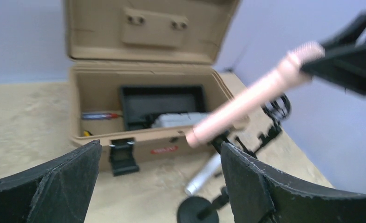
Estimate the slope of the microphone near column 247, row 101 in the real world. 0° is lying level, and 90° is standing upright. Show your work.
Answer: Ends: right column 323, row 47; left column 188, row 143
Axis, left to right (right, down, forward): x=0.68, y=-0.57, z=-0.46
Up: x=0.31, y=-0.66, z=-0.68
Result: 64 degrees
